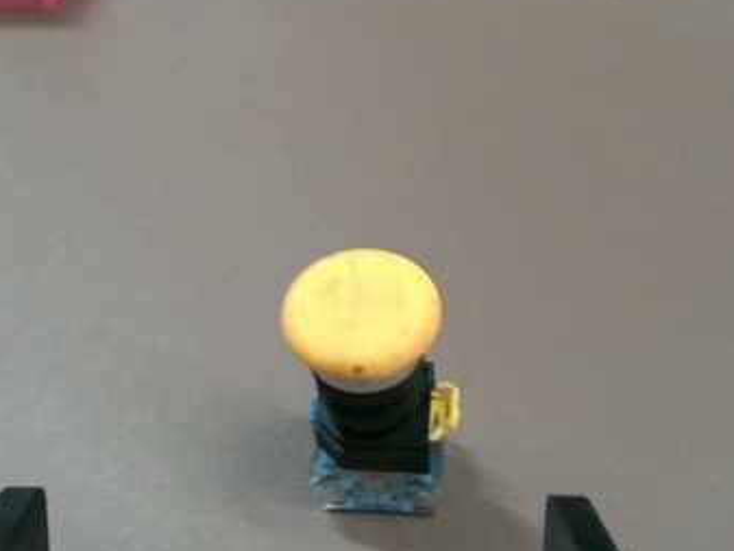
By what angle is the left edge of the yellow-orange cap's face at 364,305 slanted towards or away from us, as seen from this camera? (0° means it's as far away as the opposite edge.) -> 9° away
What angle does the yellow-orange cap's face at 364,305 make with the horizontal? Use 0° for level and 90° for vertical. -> 2°
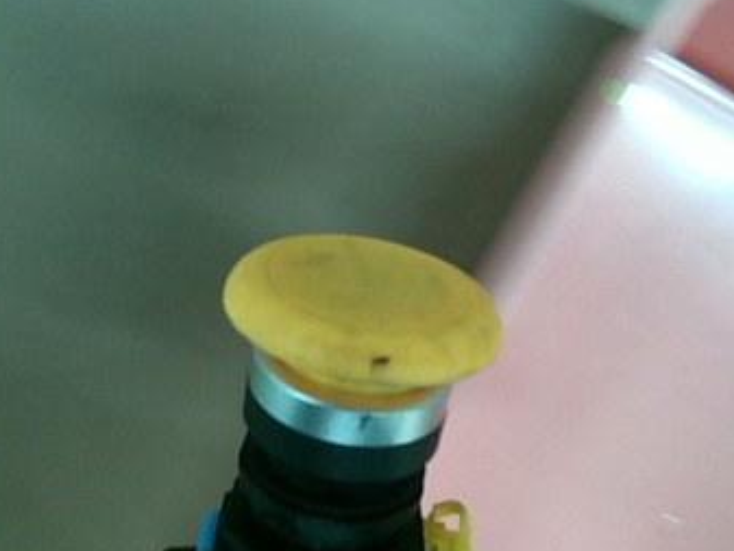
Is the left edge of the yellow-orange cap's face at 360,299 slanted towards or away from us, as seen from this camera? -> Towards
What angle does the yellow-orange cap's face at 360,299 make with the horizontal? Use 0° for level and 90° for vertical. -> 75°
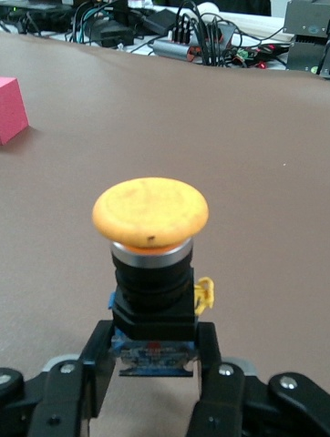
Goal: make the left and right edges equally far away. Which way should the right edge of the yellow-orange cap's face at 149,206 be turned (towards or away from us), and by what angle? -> Turn it 5° away from us
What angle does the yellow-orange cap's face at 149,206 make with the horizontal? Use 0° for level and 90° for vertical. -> 1°
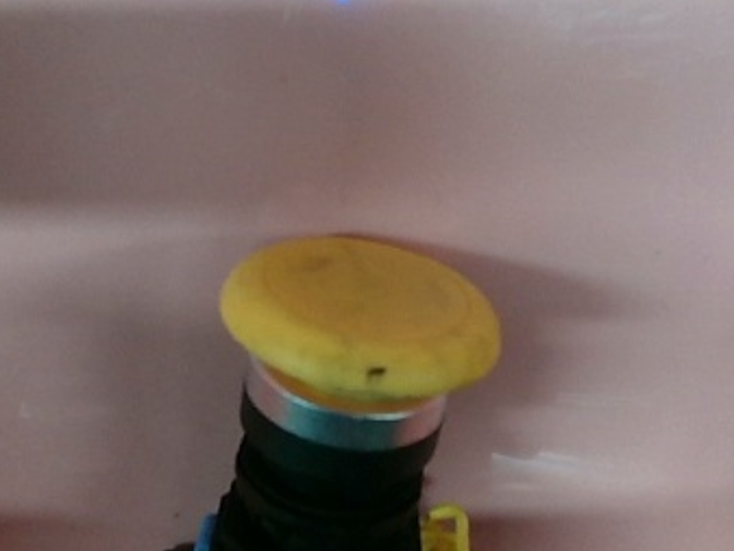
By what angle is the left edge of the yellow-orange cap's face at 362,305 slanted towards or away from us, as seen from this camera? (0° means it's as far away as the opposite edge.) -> 8° towards
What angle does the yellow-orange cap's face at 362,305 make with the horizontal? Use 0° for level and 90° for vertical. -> 68°
